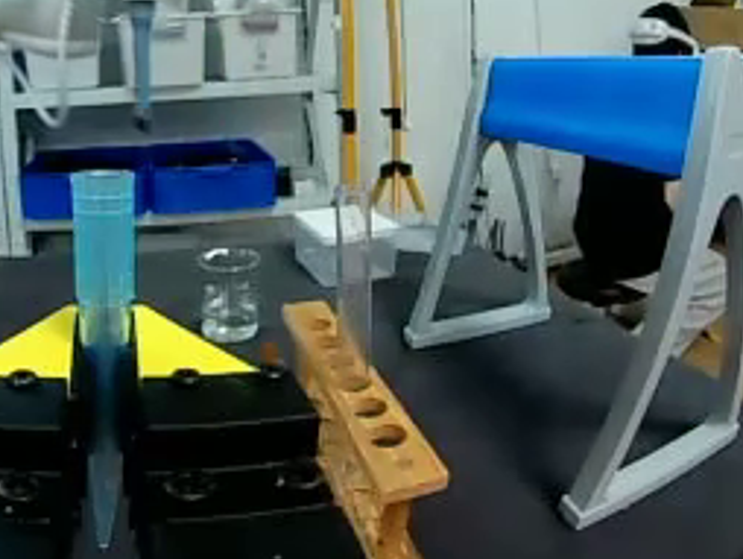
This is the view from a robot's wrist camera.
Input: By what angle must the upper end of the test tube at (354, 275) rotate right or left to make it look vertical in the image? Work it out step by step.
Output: Ends: upper (350, 187); lower (355, 362)
Result: Turn it 2 degrees right
